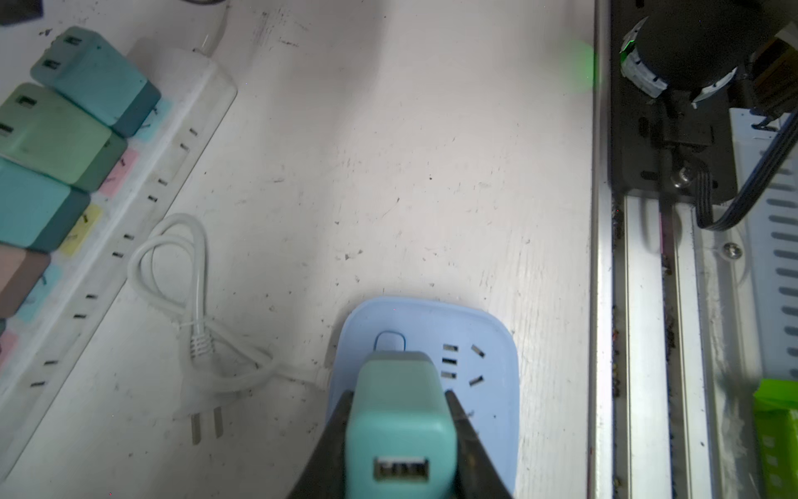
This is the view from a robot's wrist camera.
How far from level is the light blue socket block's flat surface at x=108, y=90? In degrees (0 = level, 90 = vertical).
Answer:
88°.
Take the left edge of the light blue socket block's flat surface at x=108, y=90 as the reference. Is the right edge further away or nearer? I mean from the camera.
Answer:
Further away.
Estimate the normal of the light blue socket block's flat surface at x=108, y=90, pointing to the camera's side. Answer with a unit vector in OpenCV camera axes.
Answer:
[0.91, 0.36, -0.19]
